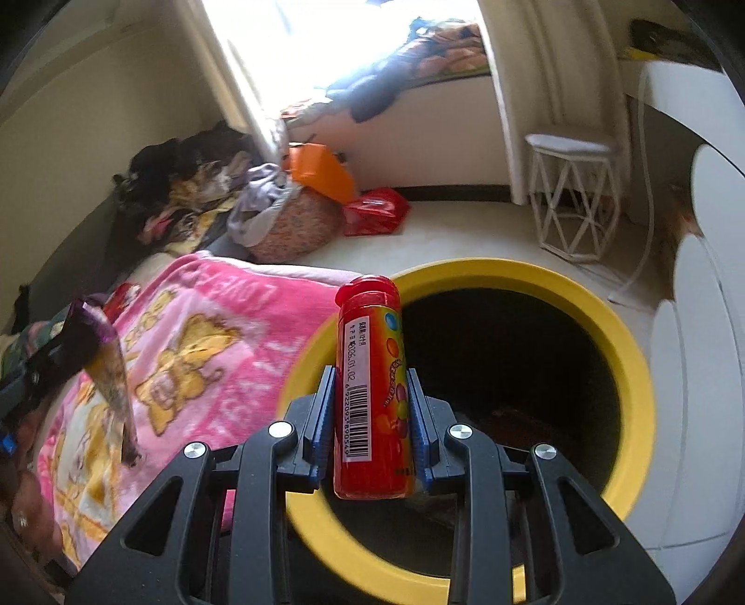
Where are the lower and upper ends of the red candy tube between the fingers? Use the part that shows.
(376, 500) and (367, 276)

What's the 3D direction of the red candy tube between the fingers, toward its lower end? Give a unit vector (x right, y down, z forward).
(0.04, 0.84, -0.55)

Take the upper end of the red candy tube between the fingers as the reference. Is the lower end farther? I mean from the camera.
No

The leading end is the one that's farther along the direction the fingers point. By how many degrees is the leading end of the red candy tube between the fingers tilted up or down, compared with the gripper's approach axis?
43 degrees up

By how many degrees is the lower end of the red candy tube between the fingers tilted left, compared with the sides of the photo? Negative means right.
-2

